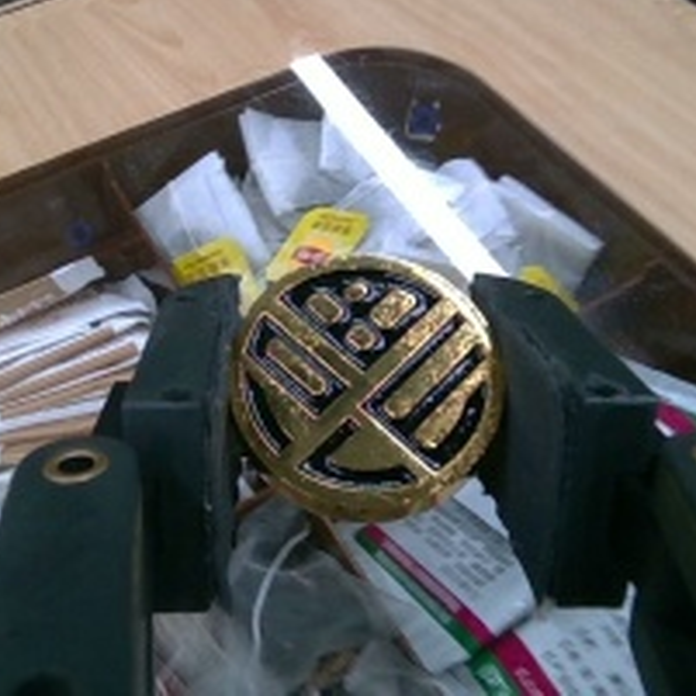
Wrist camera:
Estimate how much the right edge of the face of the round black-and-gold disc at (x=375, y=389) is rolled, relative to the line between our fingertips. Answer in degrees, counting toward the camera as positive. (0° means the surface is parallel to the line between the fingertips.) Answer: 6
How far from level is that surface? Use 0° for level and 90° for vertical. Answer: 9 deg
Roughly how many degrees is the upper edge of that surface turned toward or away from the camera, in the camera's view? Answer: away by 22 deg
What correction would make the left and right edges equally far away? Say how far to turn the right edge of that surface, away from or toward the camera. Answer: 0 deg
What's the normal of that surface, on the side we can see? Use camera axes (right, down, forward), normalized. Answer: [-0.03, -0.42, -0.91]
